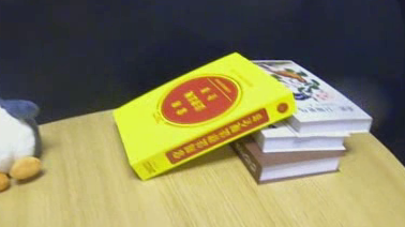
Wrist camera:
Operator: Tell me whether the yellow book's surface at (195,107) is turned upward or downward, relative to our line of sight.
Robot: up
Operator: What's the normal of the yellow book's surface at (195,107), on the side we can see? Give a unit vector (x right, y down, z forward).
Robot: (-0.35, -0.73, -0.58)
